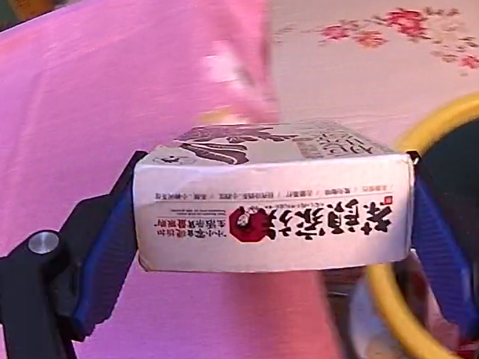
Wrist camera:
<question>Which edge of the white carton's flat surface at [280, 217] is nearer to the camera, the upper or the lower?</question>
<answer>Upper</answer>
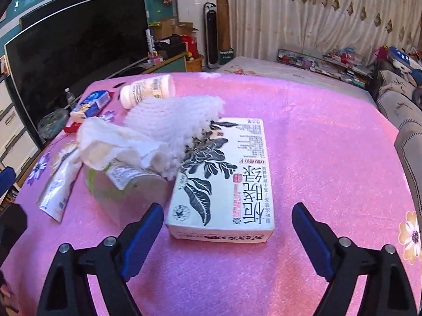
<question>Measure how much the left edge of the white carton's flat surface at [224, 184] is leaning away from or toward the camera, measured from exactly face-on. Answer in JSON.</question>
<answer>{"direction": "away", "degrees": 2}</answer>
